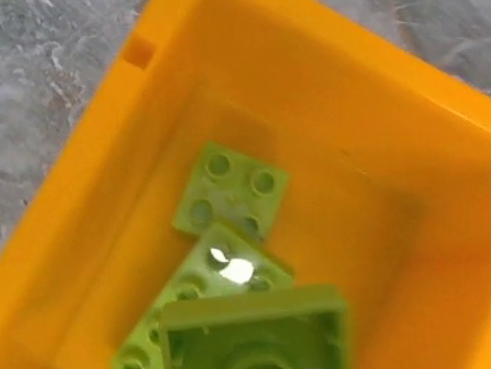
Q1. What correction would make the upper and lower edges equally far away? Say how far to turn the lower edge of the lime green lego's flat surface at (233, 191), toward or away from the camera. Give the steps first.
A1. Normal (right, down, forward): [0.03, -0.06, -1.00]
Result: turn it 3° away from the camera

